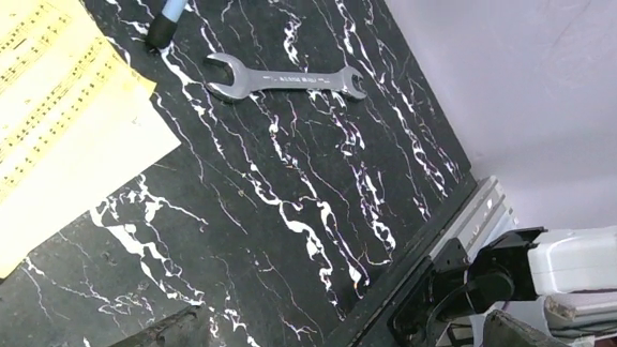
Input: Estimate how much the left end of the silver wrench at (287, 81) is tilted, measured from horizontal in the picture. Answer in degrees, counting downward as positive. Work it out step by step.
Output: Ends: left (206, 80); right (366, 82)
Result: -1
